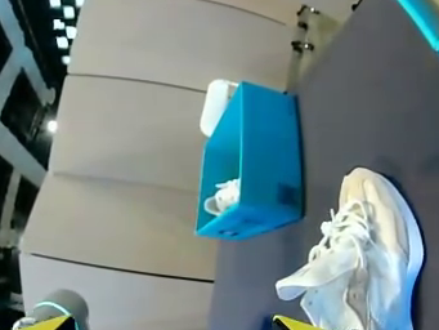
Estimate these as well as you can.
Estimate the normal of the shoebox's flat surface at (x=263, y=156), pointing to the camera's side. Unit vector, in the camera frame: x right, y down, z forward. x=0.30, y=-0.38, z=-0.87
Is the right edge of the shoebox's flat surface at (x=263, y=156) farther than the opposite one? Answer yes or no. Yes
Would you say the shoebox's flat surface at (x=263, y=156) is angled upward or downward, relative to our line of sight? Upward
